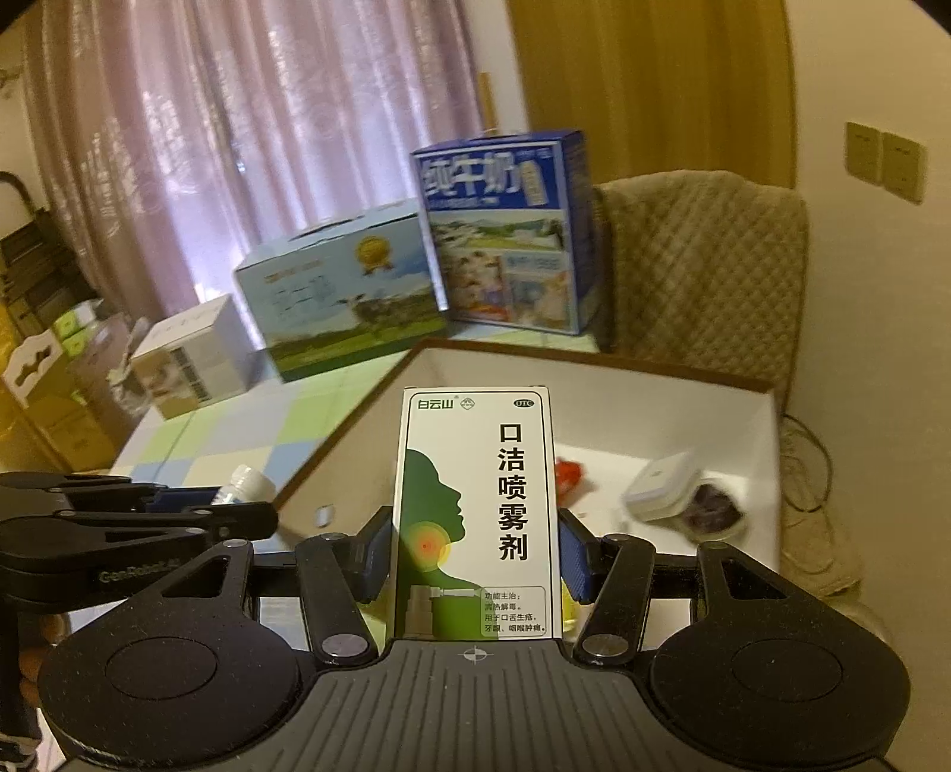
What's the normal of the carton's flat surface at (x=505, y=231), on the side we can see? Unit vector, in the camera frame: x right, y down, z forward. (-0.48, 0.58, -0.66)
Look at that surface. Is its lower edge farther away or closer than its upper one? farther away
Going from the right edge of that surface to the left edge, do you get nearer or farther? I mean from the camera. farther
